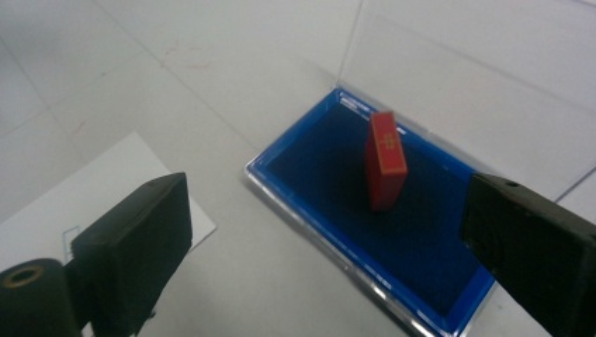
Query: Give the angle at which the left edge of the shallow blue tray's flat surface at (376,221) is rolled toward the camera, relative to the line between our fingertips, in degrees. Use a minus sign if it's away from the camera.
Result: -6
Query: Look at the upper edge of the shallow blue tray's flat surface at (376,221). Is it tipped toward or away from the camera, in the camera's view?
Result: away
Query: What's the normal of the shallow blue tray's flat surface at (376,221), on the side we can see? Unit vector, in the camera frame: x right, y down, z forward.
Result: x=-0.09, y=-0.49, z=-0.87
